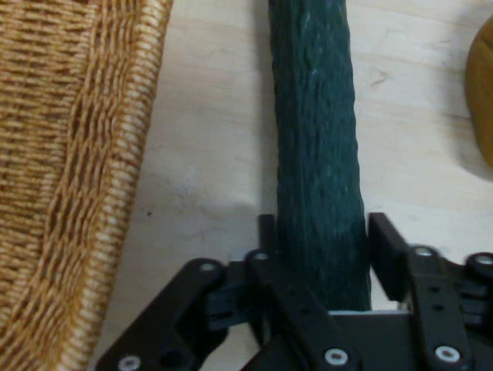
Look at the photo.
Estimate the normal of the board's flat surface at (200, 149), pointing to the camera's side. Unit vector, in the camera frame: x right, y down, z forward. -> (0.06, -0.15, -0.99)
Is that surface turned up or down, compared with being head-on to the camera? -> up
